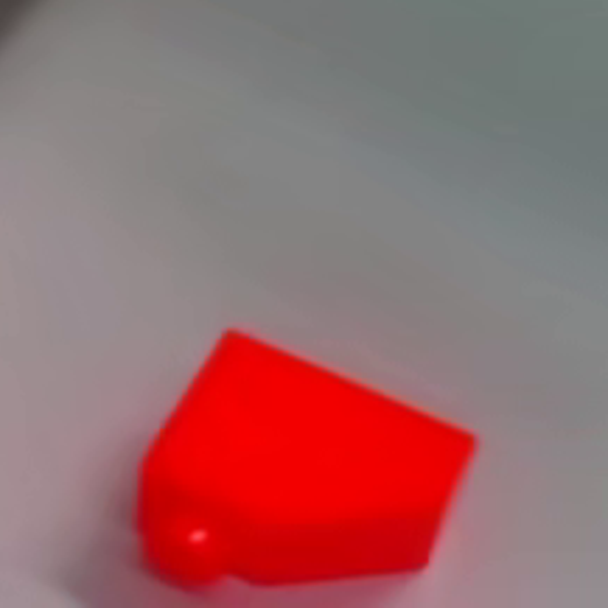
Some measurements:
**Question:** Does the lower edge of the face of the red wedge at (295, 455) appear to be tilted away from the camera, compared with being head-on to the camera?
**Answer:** No

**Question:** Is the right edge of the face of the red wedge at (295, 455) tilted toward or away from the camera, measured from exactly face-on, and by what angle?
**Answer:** 3 degrees away

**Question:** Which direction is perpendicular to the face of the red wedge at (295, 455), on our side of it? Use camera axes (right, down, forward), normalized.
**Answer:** x=0.06, y=-0.50, z=-0.86

